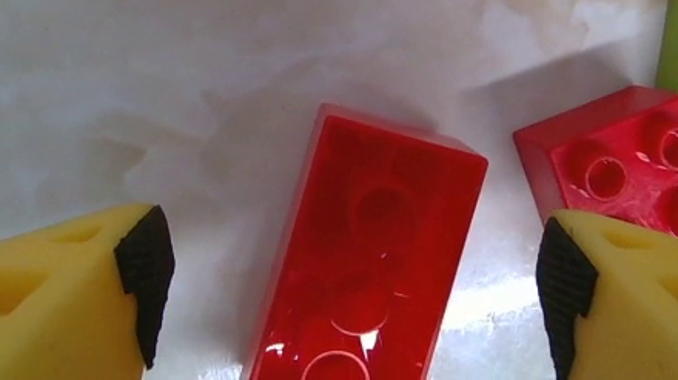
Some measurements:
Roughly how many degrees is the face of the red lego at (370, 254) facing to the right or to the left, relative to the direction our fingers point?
6° right
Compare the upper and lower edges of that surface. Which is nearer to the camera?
Upper
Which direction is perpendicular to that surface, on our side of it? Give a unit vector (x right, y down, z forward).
x=0.07, y=0.29, z=-0.95
